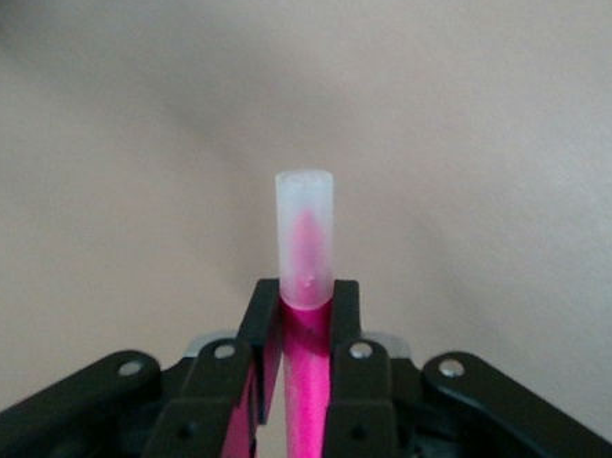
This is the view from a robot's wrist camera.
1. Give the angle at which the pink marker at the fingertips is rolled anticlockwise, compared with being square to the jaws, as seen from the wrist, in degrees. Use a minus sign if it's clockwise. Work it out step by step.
Ends: lower (x=306, y=457); upper (x=304, y=170)
Axis, upper to lower (right, down, forward): (0.01, 0.93, 0.37)
Fingers: (0.06, -0.26, 0.96)
Result: -2
